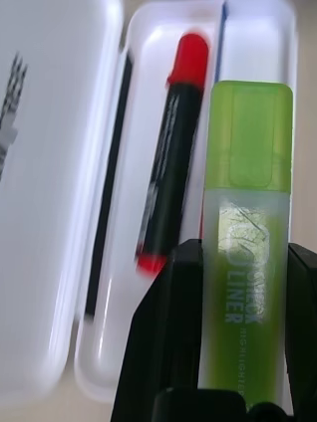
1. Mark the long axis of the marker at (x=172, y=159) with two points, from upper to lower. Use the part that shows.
(x=194, y=33) and (x=152, y=274)
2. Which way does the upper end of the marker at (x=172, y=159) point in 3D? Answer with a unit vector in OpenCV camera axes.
[0.17, -0.95, 0.28]
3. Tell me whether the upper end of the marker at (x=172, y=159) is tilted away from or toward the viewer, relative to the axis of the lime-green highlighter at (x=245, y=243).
Away
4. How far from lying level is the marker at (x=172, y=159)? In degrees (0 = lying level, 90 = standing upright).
0°
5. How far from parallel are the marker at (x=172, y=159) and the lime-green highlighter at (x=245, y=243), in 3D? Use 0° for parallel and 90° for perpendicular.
11°
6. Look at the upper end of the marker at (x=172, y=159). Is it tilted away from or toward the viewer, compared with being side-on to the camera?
Away
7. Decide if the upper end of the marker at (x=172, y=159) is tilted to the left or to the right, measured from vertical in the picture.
Right
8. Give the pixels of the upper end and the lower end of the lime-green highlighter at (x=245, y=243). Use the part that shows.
(x=250, y=81) and (x=240, y=407)
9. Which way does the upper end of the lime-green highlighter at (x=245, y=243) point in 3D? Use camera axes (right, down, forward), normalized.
[0.05, -0.99, 0.14]
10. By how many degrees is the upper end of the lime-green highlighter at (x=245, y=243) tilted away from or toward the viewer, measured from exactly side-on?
4° away
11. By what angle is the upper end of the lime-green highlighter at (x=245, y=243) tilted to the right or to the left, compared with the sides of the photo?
2° right
